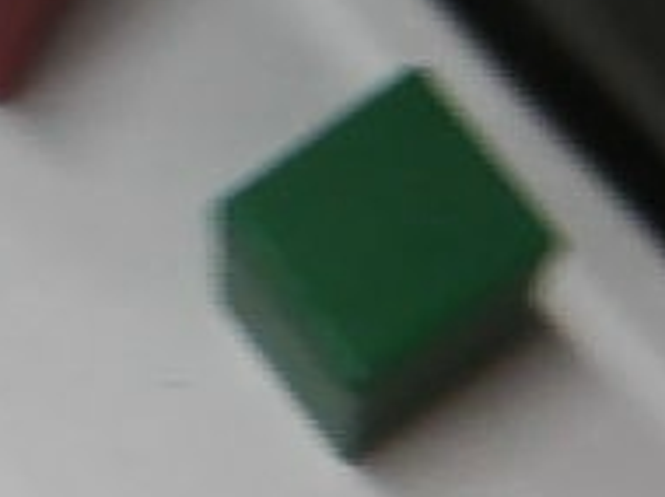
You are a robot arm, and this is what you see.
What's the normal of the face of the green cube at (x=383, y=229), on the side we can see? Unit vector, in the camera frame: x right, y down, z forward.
(0.02, -0.30, -0.95)
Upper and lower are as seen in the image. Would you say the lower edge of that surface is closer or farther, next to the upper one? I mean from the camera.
closer
